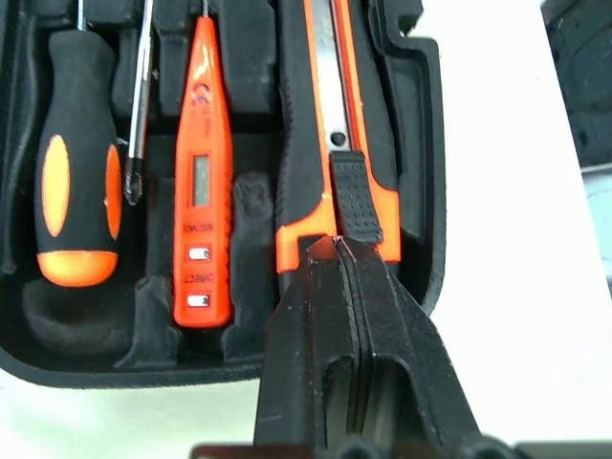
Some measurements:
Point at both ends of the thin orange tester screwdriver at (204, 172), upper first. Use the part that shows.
(207, 0) and (202, 327)

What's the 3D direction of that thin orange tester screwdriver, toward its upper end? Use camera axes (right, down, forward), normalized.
[-0.04, -0.98, 0.20]

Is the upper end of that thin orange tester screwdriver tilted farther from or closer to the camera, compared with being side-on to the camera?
Farther.

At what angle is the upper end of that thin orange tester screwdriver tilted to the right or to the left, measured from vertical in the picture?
Right by 1°.

